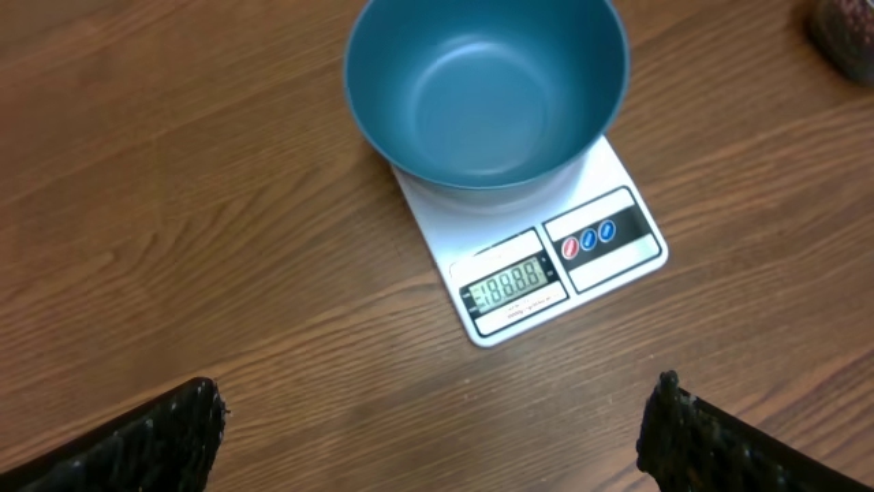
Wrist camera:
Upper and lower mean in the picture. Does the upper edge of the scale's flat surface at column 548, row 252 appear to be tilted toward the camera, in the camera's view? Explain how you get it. Normal (right, down, forward): (-0.06, -0.15, -0.99)
Result: Nope.
